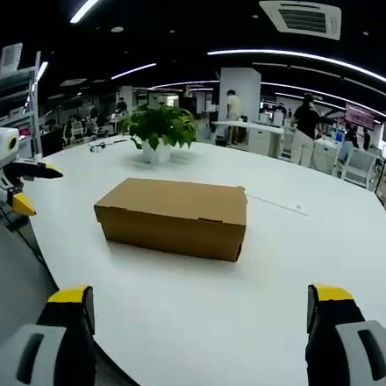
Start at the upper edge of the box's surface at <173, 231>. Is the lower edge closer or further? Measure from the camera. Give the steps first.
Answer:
Normal (right, down, forward): [-0.20, 0.46, -0.87]
Result: further
